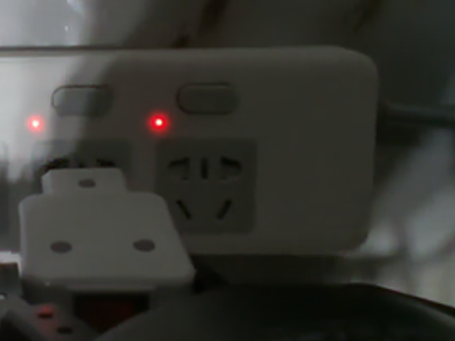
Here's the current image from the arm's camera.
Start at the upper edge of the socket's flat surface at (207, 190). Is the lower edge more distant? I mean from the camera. Yep.
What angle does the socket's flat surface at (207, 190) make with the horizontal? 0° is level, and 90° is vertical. 1 degree.
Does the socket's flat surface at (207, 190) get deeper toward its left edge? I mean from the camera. Nope.
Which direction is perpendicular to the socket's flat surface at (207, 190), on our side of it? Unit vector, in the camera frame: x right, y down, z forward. x=0.32, y=0.22, z=-0.92
